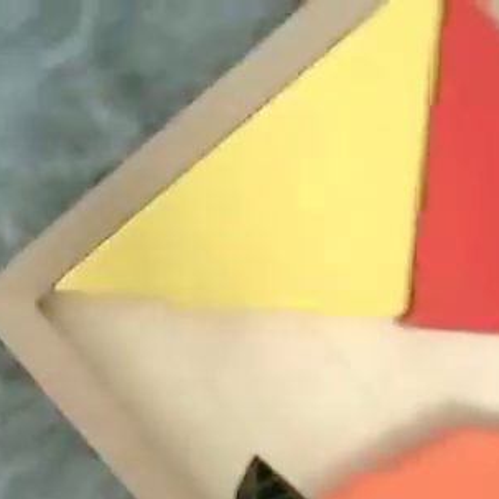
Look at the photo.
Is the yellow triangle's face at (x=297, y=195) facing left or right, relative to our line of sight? right
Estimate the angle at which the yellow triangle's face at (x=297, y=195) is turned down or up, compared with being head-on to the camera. 9 degrees up
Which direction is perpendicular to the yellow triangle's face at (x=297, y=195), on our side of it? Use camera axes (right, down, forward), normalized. (0.19, -0.09, -0.98)
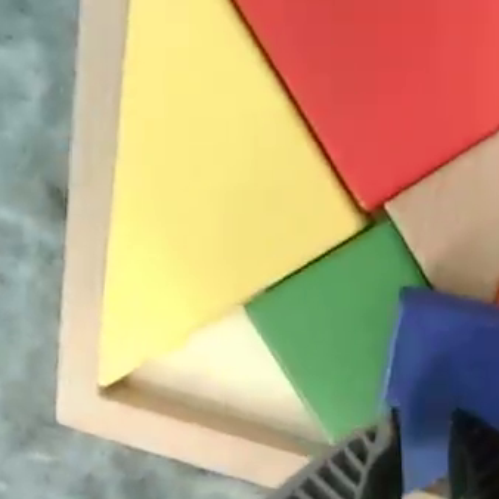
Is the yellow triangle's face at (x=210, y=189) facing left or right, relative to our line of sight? left
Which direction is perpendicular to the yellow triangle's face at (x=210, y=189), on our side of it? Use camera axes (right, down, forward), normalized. (-0.38, 0.24, -0.90)
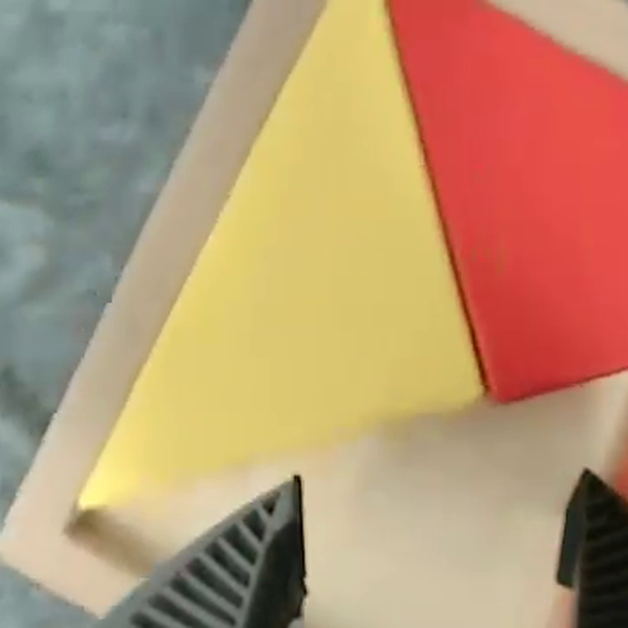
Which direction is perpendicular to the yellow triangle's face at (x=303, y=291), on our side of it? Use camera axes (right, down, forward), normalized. (-0.14, 0.11, -0.98)
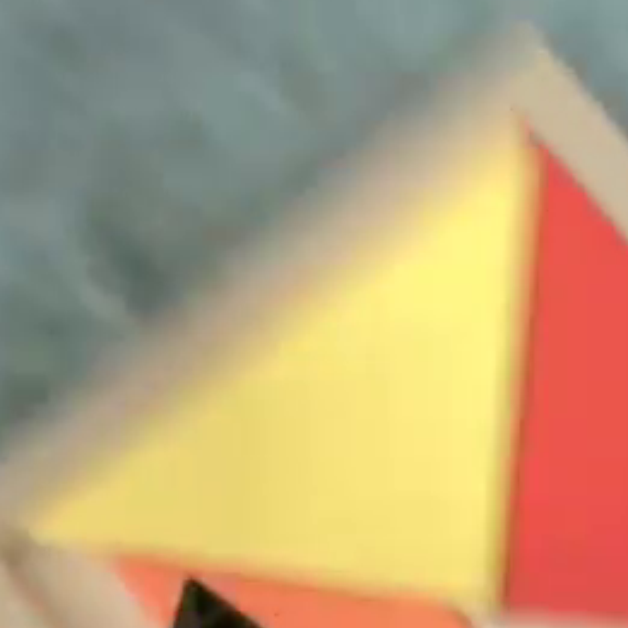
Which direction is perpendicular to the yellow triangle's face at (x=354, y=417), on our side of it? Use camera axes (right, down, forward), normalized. (0.22, -0.17, -0.96)
